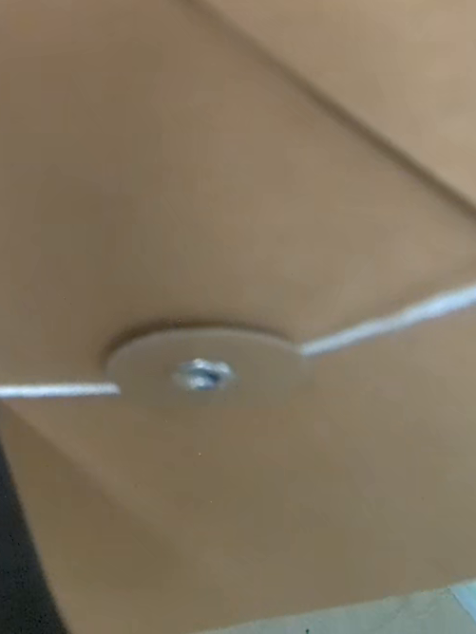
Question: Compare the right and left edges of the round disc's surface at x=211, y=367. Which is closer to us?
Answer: The left edge.

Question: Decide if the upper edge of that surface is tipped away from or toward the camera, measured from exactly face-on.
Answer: Toward the camera.

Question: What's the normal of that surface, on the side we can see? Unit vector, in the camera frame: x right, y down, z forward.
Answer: (0.19, 0.76, -0.62)

